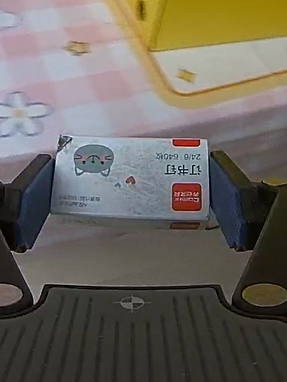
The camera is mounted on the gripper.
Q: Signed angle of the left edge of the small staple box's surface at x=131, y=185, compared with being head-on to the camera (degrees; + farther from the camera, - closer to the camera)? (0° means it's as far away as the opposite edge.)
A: 3
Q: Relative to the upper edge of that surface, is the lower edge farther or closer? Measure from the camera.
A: closer
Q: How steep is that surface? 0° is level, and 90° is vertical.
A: 16°
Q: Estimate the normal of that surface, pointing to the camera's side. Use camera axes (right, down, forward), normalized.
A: (-0.03, -0.33, -0.94)
